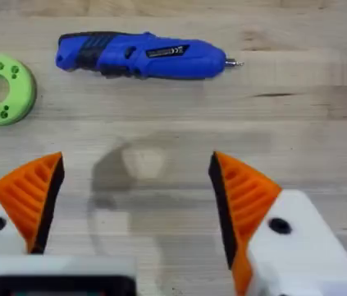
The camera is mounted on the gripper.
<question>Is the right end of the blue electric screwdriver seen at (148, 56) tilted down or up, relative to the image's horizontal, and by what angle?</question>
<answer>4° down.</answer>
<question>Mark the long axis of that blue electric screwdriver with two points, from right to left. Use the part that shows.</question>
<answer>(242, 63) and (56, 49)</answer>
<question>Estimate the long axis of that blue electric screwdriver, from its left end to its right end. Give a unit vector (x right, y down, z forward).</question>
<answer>[0.99, 0.08, 0.11]</answer>
